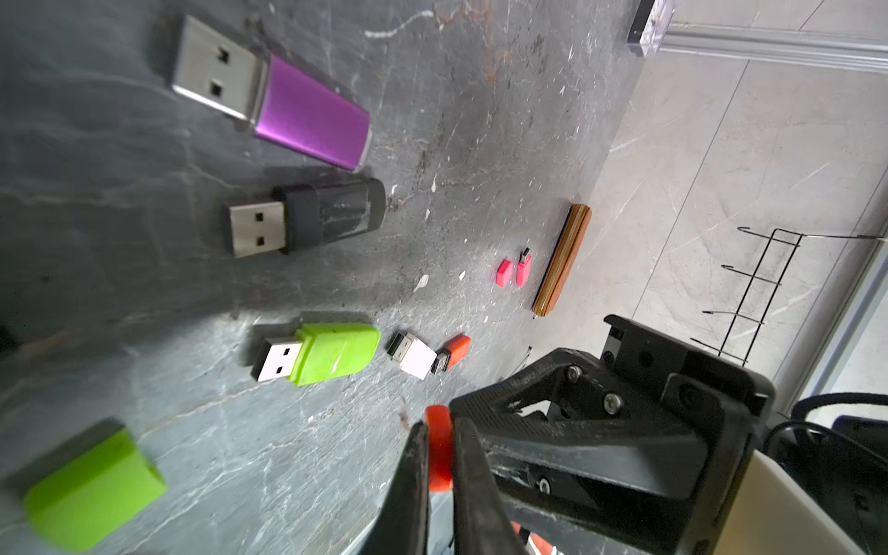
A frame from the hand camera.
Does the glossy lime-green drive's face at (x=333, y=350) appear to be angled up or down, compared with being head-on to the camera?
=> down
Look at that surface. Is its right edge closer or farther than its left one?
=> farther
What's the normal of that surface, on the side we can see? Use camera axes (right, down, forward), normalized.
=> x=0.83, y=0.35, z=-0.42
